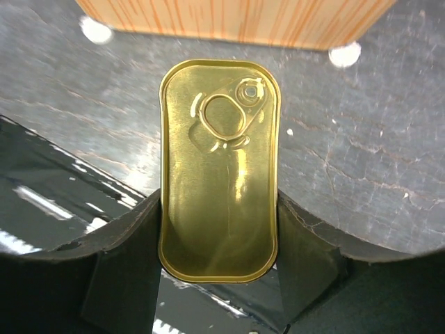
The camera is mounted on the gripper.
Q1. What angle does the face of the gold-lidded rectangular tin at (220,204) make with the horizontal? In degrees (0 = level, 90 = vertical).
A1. 5°

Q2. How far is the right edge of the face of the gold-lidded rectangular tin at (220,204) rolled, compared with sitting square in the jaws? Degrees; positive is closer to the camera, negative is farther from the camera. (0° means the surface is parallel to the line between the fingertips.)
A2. 0

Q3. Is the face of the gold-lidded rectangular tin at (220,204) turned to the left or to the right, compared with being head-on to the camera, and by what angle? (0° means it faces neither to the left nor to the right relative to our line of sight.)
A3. 0°

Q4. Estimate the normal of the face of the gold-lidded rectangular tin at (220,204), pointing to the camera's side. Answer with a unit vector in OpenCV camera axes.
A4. x=0.01, y=-0.16, z=-0.99

